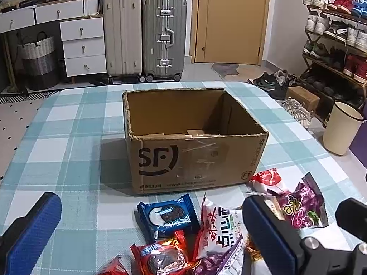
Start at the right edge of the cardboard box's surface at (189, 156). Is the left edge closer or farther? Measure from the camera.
Closer

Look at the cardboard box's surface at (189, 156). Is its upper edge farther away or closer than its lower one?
Closer

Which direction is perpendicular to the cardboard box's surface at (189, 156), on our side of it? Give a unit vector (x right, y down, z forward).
(0.22, 0.56, -0.80)

